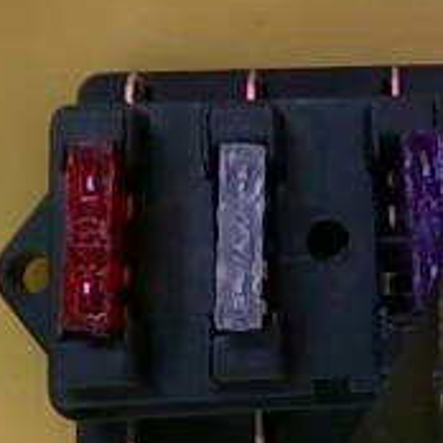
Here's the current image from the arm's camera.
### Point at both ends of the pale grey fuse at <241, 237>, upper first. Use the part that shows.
<244, 143> and <238, 332>

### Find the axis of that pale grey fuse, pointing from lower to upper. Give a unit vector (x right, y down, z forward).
x=0.03, y=-0.98, z=0.19

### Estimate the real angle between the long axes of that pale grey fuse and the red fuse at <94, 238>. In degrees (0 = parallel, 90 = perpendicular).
2°

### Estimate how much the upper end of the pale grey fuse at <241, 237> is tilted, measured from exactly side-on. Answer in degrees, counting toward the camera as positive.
-10

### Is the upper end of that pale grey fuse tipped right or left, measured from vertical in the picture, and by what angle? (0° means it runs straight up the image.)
right by 2°

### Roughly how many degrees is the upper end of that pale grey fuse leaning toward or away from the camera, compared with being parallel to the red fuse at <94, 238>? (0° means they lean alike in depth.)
away by 1°

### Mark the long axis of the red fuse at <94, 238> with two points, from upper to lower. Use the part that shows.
<96, 140> and <92, 337>

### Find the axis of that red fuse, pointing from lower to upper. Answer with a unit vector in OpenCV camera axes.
x=0.00, y=-0.99, z=0.17

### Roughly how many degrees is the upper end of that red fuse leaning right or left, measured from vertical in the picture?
right by 1°

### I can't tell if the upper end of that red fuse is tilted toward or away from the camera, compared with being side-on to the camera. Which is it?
away

